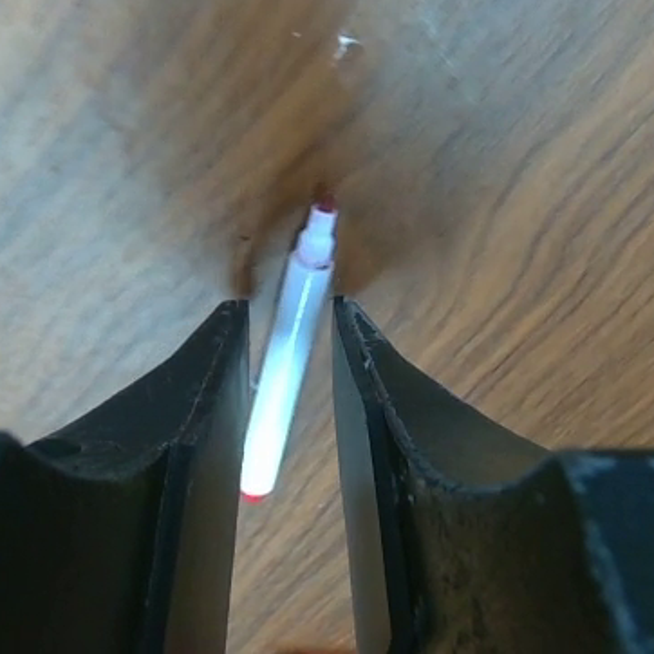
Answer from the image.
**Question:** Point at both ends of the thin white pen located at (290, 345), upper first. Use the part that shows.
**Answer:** (329, 197) and (249, 501)

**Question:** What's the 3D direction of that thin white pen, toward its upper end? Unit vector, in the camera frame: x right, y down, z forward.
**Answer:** (0.24, -0.81, -0.53)

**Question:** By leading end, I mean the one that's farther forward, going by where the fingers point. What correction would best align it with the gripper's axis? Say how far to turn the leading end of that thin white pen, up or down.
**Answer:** Turn it down by 66 degrees.

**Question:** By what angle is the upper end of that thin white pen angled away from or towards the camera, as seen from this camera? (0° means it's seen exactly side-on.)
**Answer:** Towards the camera by 36 degrees.

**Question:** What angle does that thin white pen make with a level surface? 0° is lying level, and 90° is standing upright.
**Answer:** 4 degrees.

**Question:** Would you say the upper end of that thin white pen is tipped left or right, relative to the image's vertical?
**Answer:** Right.

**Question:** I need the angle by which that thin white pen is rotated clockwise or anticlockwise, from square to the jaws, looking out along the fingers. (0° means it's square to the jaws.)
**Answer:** Clockwise by 14 degrees.

